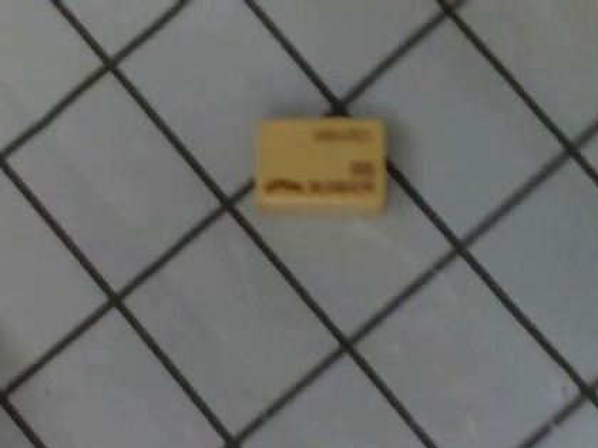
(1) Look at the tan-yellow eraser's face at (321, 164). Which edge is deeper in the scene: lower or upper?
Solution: Upper.
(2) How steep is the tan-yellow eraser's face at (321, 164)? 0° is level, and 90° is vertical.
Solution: 3 degrees.
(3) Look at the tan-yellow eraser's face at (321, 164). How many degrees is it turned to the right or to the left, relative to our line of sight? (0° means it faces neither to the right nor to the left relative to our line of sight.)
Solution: Right by 6 degrees.
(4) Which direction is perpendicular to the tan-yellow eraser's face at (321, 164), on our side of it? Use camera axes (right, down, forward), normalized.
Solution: x=0.08, y=-0.17, z=-0.98
